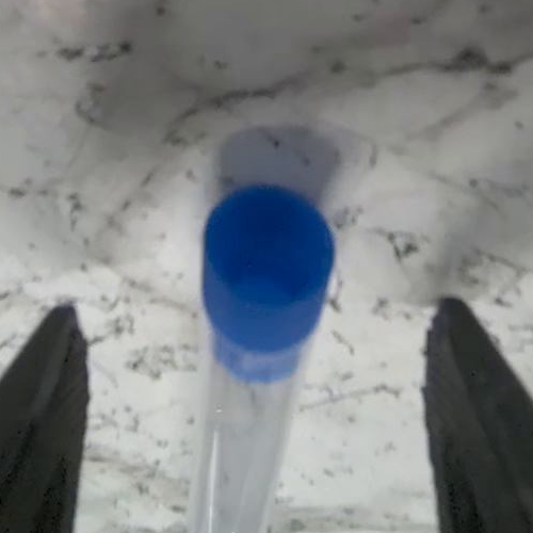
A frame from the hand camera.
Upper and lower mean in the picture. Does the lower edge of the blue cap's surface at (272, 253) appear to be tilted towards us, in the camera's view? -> Yep.
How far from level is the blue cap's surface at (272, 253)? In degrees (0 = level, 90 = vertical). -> 81°.
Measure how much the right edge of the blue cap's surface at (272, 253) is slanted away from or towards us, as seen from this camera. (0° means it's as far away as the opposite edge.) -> Away from us by 5°.
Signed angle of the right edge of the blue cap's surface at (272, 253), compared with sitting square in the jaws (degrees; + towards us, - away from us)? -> -3
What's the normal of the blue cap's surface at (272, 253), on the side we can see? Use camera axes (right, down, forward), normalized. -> (0.08, -0.40, -0.91)
